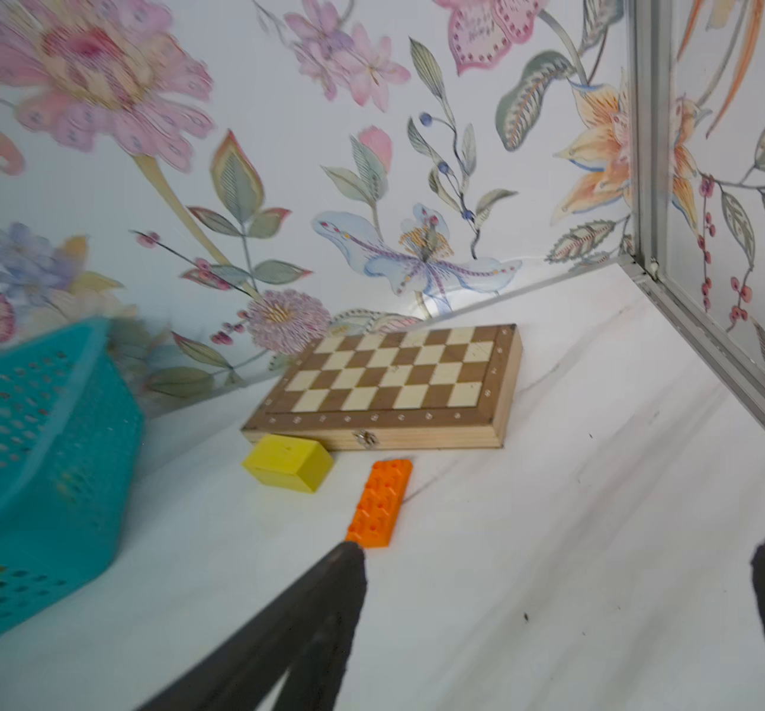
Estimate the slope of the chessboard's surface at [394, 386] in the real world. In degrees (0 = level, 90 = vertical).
0°
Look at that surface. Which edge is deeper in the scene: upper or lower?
the upper edge
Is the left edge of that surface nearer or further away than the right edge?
further away
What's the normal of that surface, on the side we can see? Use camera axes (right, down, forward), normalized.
(-0.40, -0.73, -0.56)
